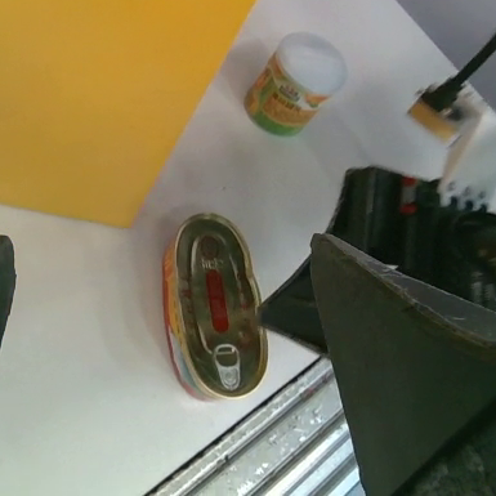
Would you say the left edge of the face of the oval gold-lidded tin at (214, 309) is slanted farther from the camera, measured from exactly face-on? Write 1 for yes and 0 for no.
0
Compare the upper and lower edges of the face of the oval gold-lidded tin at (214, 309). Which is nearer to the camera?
The lower edge
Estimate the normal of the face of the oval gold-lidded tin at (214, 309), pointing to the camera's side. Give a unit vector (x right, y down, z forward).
x=0.42, y=-0.35, z=-0.83
